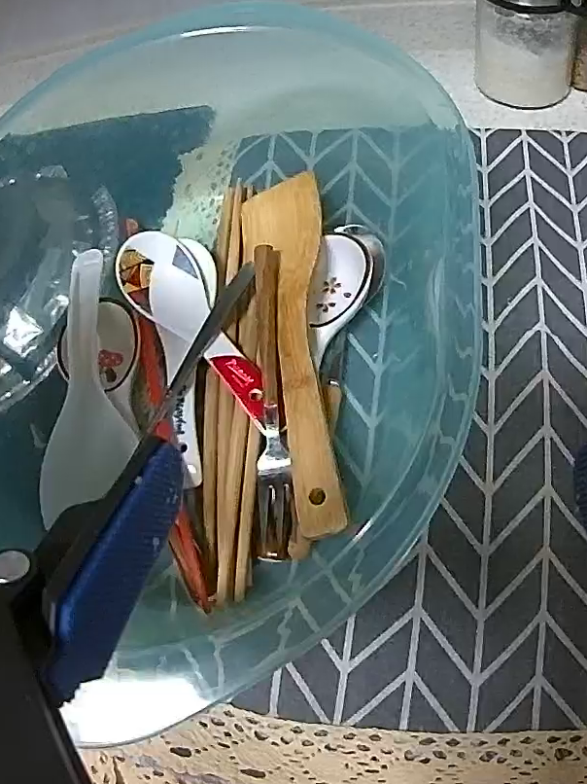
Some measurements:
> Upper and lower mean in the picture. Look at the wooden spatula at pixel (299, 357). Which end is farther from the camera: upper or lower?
the upper end
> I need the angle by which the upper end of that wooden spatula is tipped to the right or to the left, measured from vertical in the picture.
to the left by 6 degrees
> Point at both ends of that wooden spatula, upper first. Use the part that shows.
(282, 174) and (322, 538)
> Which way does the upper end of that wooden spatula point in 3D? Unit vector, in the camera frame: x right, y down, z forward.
(-0.09, -0.91, 0.41)
